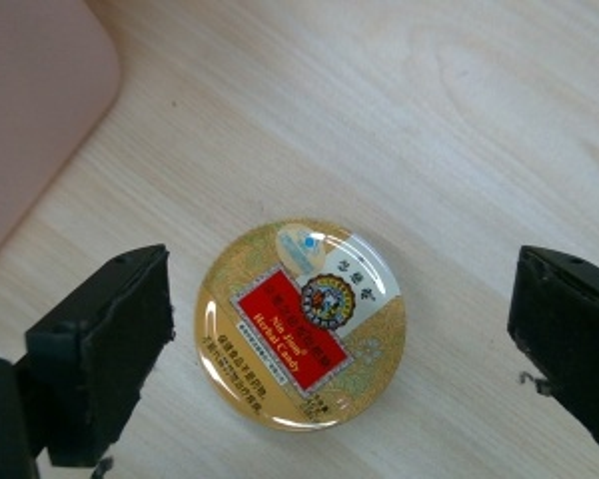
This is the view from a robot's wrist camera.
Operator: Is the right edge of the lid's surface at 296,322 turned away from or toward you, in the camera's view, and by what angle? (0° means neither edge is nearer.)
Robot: toward by 1 deg
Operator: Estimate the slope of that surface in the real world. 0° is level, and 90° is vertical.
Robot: 1 deg
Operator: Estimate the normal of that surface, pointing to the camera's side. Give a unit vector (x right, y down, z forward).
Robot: (0.00, -0.12, -0.99)
